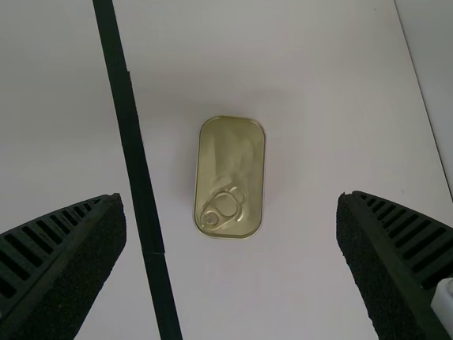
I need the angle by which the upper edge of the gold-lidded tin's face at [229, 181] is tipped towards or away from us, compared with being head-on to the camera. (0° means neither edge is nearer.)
6 degrees away from us
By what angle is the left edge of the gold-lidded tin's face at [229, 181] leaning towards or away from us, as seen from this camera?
3 degrees towards us
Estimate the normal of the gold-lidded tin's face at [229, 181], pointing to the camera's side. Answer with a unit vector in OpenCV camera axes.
x=0.04, y=-0.14, z=-0.99
